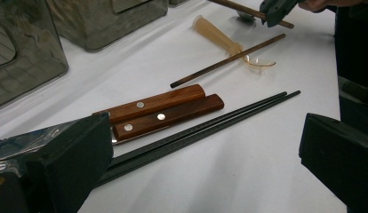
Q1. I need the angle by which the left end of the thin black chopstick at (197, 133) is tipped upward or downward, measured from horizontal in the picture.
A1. down by 23 degrees

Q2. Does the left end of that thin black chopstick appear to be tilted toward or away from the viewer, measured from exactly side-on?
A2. toward

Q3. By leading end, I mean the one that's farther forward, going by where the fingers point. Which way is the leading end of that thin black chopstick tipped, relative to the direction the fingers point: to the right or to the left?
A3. right

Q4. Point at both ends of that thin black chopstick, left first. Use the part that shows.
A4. (94, 177) and (298, 89)

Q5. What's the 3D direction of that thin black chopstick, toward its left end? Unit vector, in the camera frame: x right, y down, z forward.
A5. x=-0.85, y=0.29, z=-0.43

